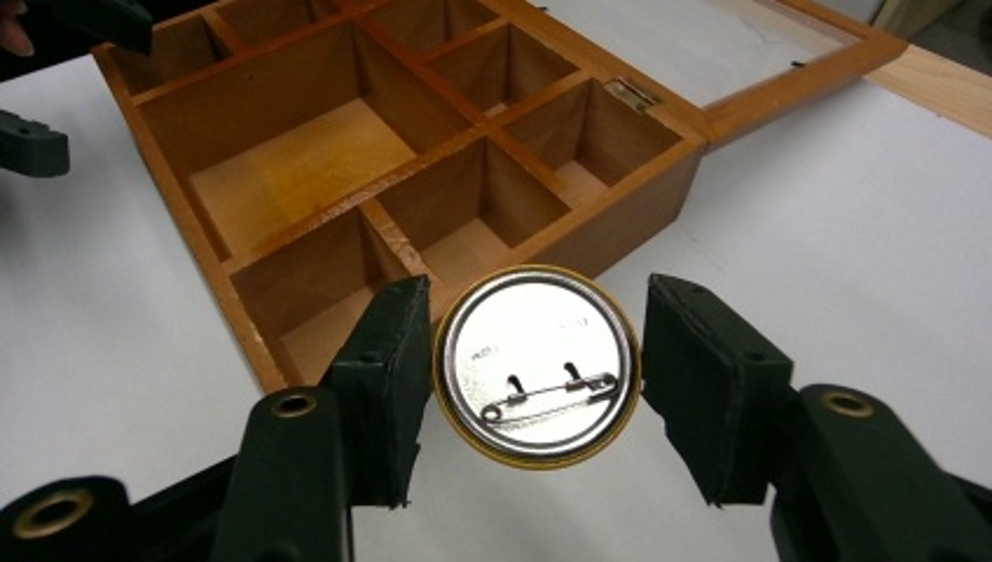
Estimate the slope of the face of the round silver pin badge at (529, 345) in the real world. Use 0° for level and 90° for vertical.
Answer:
10 degrees
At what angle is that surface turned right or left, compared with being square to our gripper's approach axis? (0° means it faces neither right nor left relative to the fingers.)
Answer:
Left by 2 degrees
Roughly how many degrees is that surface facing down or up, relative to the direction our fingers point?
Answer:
Up by 41 degrees
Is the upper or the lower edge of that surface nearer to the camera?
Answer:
The lower edge
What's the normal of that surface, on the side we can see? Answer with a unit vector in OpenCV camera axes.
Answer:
(-0.01, -0.40, -0.92)
